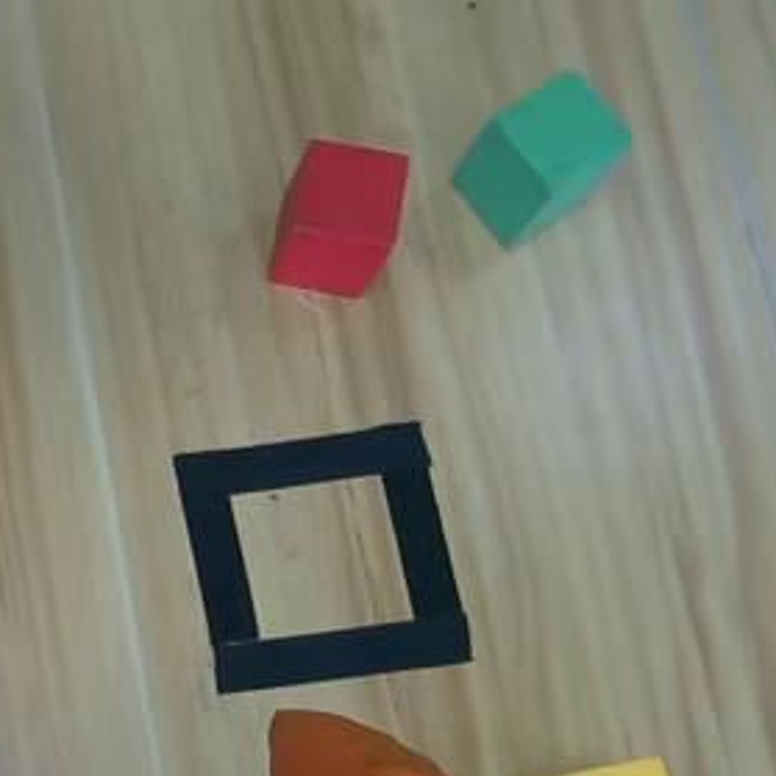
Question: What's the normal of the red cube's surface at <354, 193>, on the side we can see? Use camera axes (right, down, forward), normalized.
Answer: [0.31, -0.38, -0.87]

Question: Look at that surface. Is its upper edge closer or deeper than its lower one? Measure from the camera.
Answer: Deeper.

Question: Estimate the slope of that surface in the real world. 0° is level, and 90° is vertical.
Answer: 2°.

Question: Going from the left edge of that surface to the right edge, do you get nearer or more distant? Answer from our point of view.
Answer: More distant.

